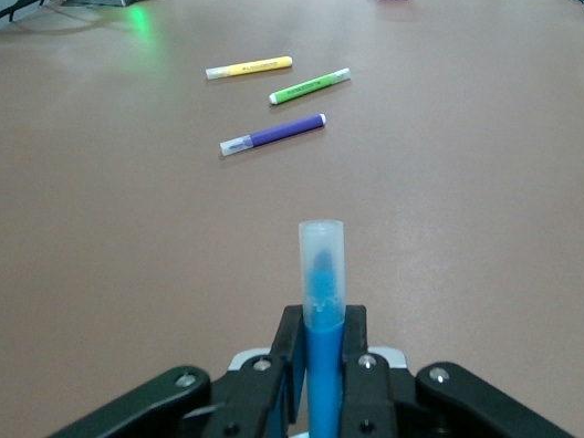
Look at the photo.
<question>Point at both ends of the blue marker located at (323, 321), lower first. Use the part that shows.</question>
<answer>(326, 437) and (322, 220)</answer>
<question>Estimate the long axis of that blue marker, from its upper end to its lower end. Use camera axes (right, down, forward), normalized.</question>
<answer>x=0.02, y=1.00, z=0.07</answer>
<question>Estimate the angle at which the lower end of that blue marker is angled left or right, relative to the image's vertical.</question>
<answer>Right by 1°.</answer>
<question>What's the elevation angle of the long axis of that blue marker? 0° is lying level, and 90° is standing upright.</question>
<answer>50°.</answer>
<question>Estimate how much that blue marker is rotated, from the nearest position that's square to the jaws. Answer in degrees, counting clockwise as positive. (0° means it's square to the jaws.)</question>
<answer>0</answer>
